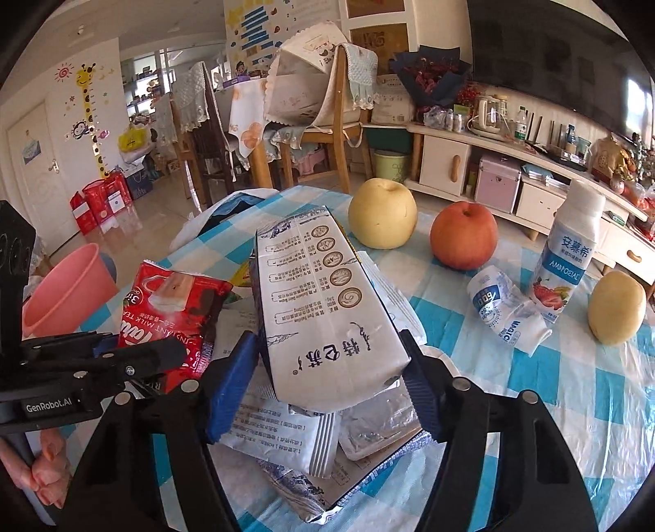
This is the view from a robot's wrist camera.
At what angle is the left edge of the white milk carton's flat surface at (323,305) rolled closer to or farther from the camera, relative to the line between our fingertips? Farther from the camera by 11°.
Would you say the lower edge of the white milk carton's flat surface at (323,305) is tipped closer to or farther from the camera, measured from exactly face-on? Closer to the camera.
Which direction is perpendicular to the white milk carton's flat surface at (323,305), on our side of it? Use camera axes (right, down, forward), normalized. [-0.19, -0.70, -0.69]
